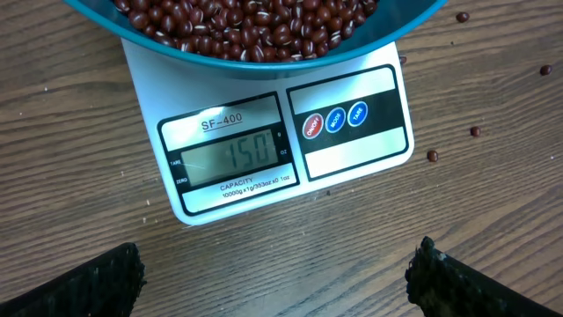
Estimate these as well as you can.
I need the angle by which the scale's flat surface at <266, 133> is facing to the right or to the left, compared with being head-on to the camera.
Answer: 6 degrees right
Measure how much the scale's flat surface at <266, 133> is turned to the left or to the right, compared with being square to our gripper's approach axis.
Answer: 10 degrees right
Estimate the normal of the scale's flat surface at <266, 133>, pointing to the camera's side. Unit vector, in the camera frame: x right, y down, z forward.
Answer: [0.15, 0.10, -0.98]
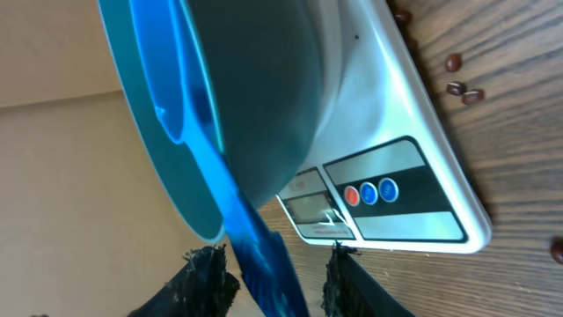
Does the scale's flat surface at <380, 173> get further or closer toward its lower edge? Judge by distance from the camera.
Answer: further
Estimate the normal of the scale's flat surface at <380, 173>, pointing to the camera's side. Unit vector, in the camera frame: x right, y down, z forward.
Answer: [-0.75, 0.39, -0.53]
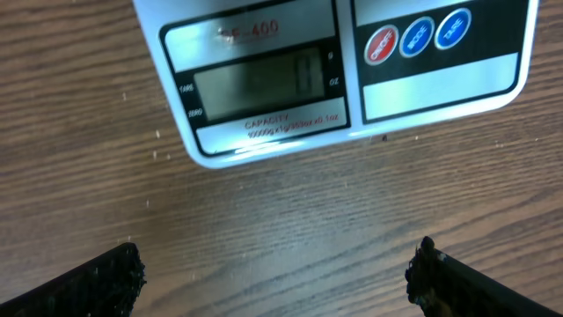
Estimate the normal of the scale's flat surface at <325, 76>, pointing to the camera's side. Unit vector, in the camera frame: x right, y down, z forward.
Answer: [0.04, 0.39, -0.92]
